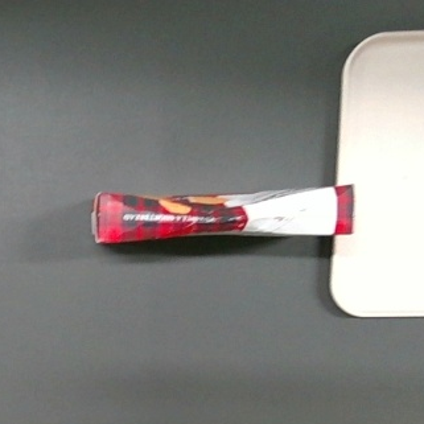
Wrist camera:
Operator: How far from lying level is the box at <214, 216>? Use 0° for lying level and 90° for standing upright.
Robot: 0°
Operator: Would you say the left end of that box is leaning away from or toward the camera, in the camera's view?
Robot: toward
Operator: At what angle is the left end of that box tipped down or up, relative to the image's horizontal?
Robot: 2° down
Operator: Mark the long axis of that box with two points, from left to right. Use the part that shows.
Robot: <91, 221> and <354, 211>
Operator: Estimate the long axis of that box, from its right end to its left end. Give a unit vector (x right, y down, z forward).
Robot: (-0.97, 0.01, -0.26)
